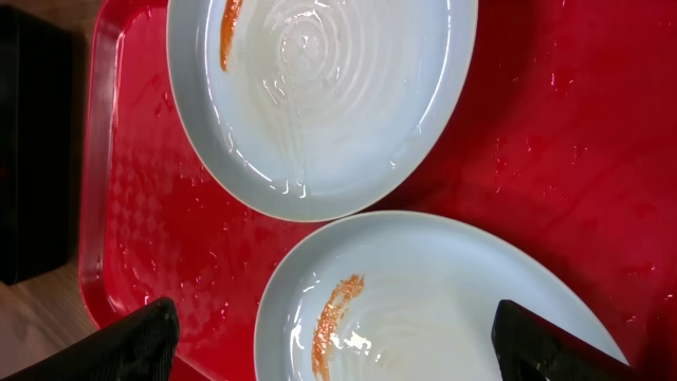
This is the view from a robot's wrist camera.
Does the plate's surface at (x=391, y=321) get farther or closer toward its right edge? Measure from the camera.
closer
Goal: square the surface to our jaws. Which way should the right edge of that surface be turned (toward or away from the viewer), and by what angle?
turn it 27° away from the viewer
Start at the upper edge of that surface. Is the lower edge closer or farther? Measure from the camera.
farther
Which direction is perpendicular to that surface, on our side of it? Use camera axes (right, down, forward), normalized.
[-0.45, 0.10, -0.89]
